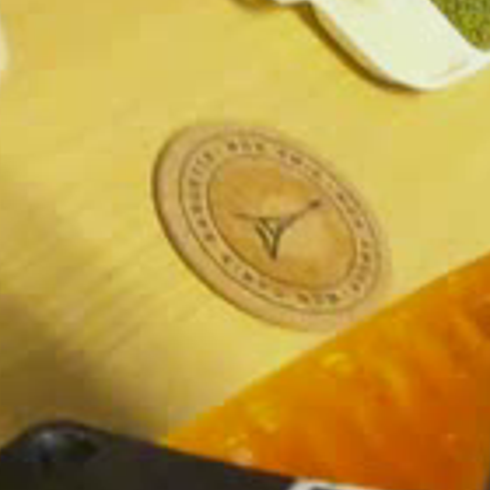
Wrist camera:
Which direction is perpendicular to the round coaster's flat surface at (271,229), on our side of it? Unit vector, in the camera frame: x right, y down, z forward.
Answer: (0.48, -0.47, -0.74)
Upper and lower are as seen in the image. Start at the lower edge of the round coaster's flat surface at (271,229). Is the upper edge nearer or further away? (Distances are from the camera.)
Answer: Further away.
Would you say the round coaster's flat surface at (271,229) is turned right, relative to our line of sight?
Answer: Yes.
